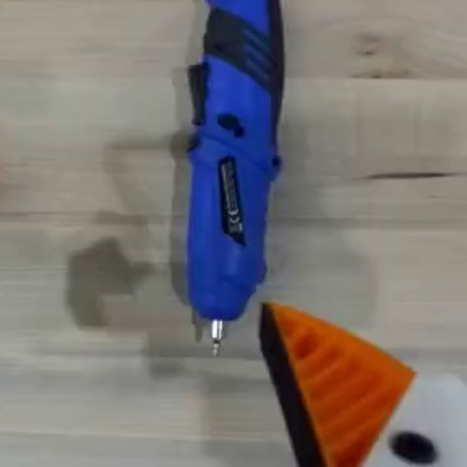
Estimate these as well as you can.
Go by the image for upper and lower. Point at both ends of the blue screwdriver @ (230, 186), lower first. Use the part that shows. (215, 354) and (247, 0)
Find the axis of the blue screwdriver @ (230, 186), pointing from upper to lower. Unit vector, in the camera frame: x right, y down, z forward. x=-0.08, y=1.00, z=0.02
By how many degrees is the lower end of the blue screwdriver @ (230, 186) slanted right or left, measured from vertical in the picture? 5° left
